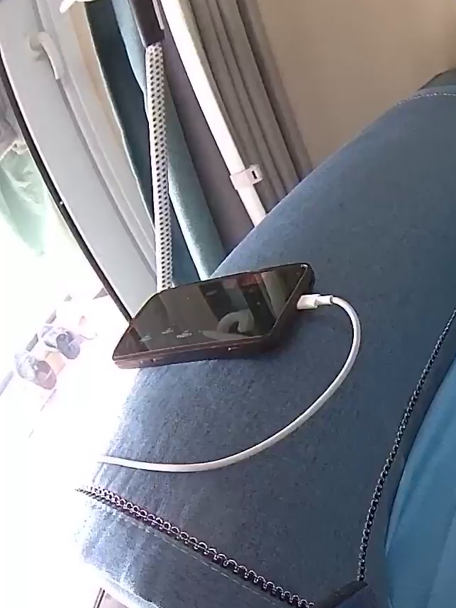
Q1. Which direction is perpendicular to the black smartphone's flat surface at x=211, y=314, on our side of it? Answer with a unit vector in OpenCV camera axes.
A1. x=-0.46, y=-0.74, z=-0.48

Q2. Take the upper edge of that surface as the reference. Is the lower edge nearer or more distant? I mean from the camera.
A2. nearer

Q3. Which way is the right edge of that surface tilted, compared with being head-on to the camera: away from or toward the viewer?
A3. toward the viewer

